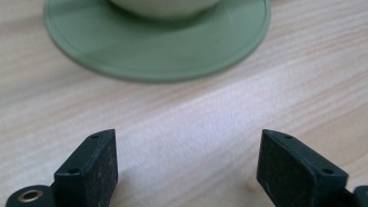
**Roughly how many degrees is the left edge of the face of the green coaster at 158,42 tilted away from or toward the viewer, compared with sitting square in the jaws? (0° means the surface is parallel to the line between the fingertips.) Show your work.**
Normal (right, down, forward): x=0.09, y=-0.58, z=-0.81
Line between the fingertips: x=1.00, y=0.01, z=0.08
Result: 1 degree toward

